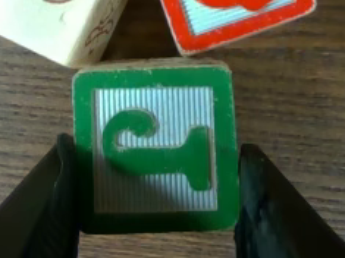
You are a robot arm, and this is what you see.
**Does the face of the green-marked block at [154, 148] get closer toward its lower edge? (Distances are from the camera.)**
no

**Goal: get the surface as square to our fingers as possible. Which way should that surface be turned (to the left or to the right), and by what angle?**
turn it 2 degrees to the right

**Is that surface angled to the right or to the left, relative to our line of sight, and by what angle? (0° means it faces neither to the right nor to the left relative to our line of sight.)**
3 degrees to the left

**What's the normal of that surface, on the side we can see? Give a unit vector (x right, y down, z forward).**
x=-0.01, y=0.11, z=-0.99

